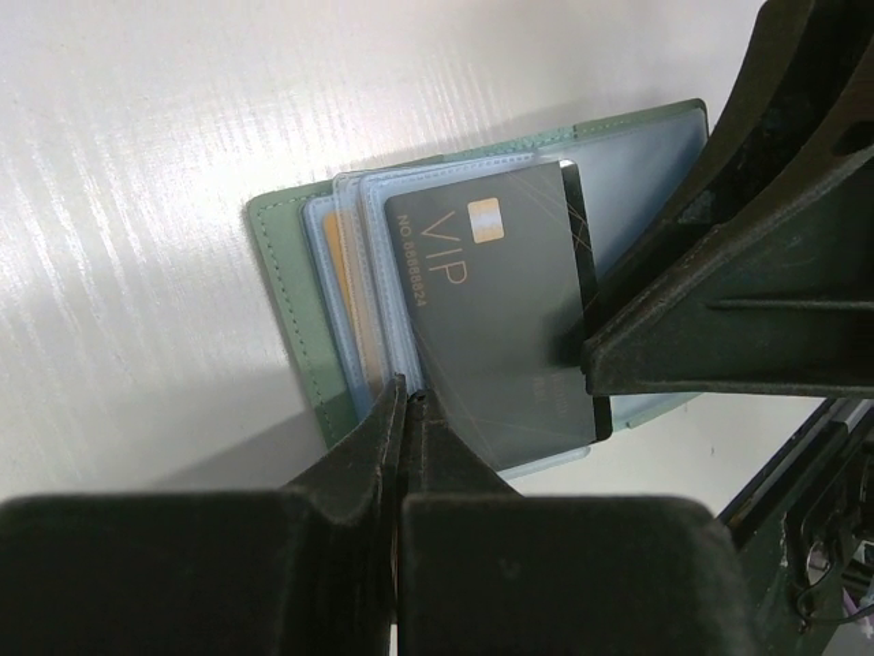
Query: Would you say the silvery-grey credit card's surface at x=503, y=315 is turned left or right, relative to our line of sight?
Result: Right
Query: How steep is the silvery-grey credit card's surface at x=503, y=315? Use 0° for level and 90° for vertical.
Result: 24 deg
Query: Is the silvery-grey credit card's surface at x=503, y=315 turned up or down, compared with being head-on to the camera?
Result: Down
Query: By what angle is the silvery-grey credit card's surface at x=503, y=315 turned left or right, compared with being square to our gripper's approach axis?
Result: 17 deg right
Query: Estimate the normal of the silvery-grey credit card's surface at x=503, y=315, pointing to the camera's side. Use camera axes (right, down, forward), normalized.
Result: x=0.21, y=0.16, z=-0.96
